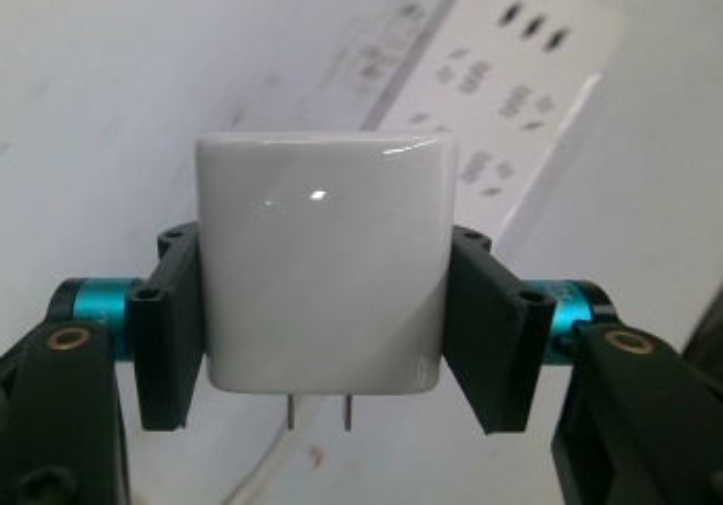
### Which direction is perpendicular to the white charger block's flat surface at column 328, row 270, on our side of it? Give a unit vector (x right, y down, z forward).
[0.13, 0.24, -0.96]

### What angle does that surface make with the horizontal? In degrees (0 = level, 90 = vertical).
17°.

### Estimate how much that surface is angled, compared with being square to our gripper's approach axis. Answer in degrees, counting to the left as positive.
2

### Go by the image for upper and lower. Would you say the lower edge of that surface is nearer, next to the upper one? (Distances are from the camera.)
No.

